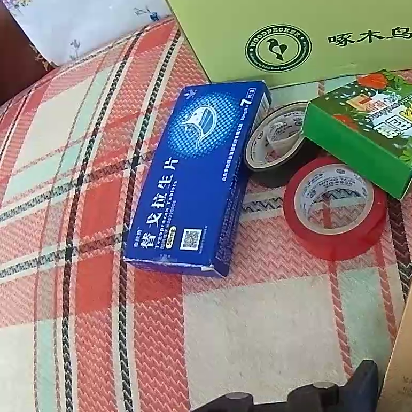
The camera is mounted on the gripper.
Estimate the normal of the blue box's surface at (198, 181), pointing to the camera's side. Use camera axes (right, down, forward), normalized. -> [-0.42, -0.42, -0.80]
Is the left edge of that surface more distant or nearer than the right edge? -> more distant
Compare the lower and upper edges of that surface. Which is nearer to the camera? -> lower
